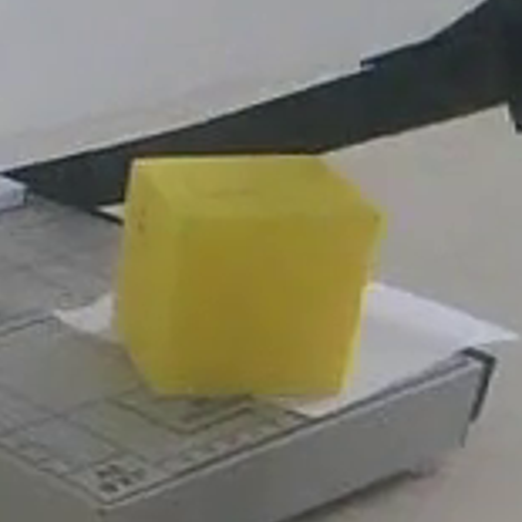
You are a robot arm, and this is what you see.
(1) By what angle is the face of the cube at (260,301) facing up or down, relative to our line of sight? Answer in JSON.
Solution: {"direction": "down", "degrees": 24}
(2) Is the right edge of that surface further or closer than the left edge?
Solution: further
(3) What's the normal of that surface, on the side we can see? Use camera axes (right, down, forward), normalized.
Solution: [0.31, 0.36, -0.88]
